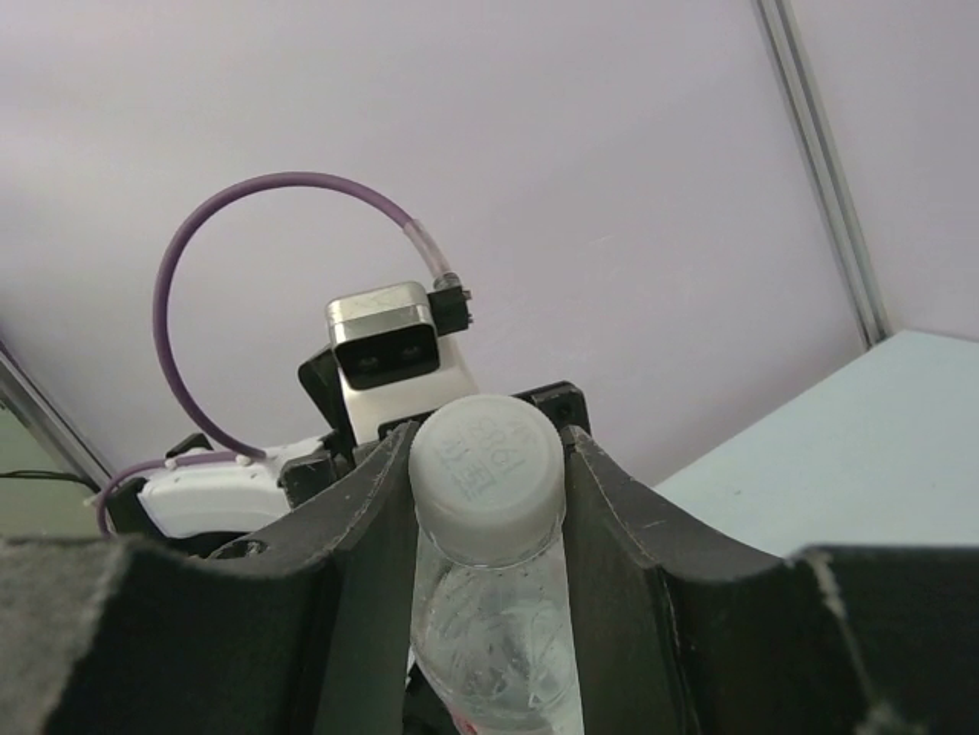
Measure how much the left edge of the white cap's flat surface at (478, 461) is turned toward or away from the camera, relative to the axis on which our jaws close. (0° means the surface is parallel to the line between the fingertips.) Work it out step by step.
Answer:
Normal (right, down, forward): x=-0.08, y=-0.50, z=-0.86
Line between the fingertips: x=1.00, y=-0.01, z=-0.02
Result: 4 degrees away
